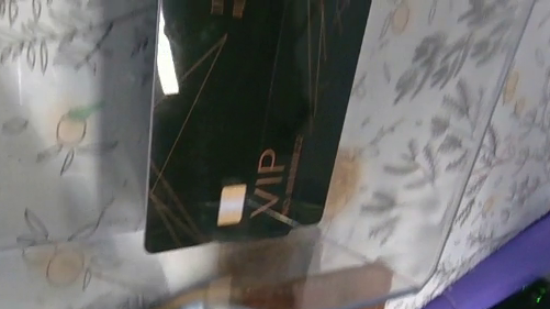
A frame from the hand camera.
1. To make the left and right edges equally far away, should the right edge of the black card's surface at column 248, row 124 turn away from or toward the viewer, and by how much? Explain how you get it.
Normal (right, down, forward): [0.65, 0.27, -0.71]
Result: turn it 39 degrees toward the viewer
